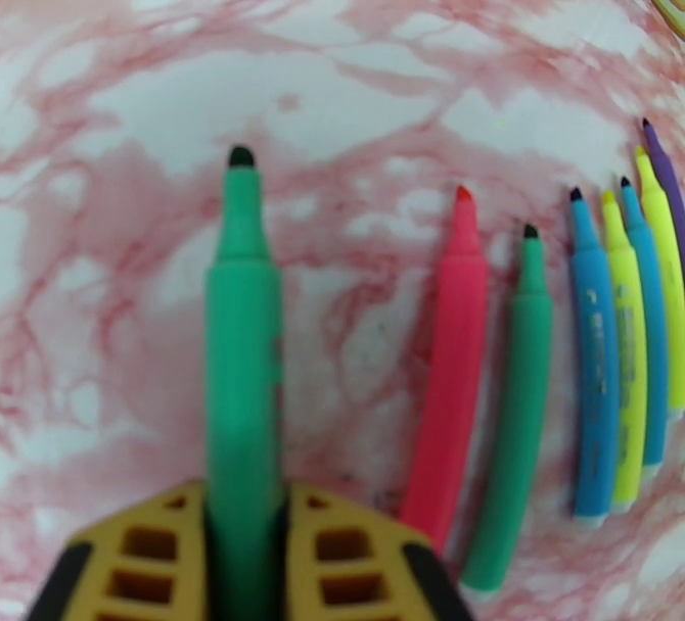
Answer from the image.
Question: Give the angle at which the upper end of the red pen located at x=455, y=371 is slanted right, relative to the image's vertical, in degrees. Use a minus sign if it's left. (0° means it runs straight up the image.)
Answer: 7

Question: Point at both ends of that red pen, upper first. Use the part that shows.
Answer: x=464, y=186 and x=417, y=550

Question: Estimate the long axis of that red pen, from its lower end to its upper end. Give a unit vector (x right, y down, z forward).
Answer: [0.13, -0.98, 0.17]

